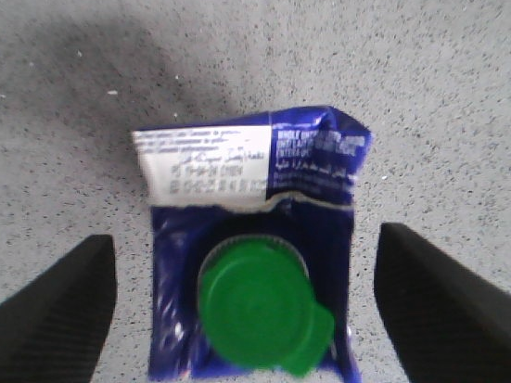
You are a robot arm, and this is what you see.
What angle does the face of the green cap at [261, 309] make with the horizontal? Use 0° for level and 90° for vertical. 2°.
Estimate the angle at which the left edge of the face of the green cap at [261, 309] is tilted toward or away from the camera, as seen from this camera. 6° away.
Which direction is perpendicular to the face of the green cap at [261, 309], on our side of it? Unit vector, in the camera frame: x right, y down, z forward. x=-0.12, y=-0.06, z=-0.99
